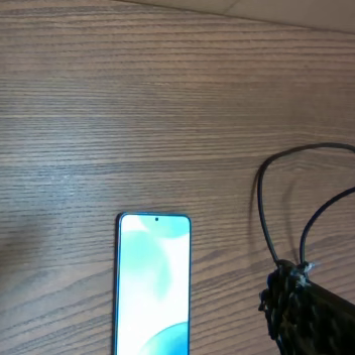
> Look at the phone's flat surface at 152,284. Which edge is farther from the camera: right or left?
right
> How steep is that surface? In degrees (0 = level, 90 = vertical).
1 degree
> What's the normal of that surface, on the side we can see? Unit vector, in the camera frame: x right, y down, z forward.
x=0.52, y=-0.06, z=-0.85
